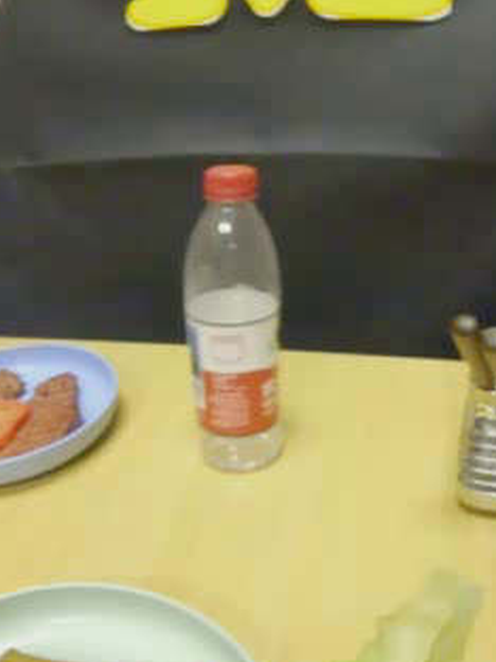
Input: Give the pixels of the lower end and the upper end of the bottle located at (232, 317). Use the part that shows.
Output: (243, 471) and (231, 164)
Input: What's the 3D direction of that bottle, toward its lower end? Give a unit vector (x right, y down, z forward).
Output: x=0.04, y=0.95, z=0.31
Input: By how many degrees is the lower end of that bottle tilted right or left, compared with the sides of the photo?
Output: 2 degrees right.
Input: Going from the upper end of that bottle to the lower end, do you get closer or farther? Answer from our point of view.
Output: Farther.
